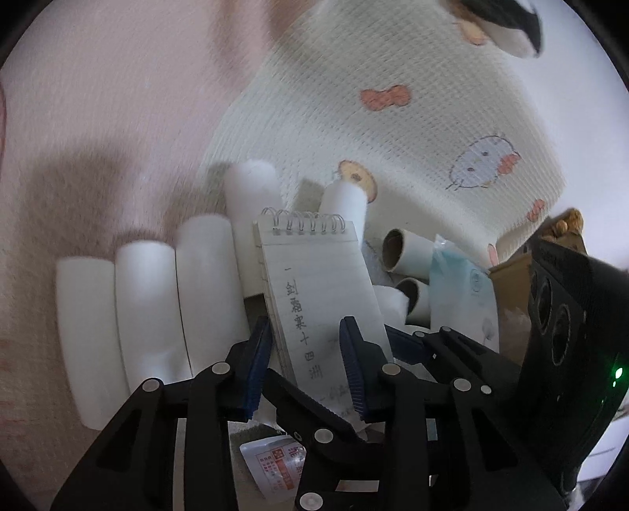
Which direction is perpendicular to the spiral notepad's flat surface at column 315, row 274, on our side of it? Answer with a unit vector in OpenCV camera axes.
x=0.42, y=-0.21, z=-0.88
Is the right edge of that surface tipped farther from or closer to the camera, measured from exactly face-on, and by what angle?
Farther by 25°
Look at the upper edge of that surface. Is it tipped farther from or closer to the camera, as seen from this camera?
Farther
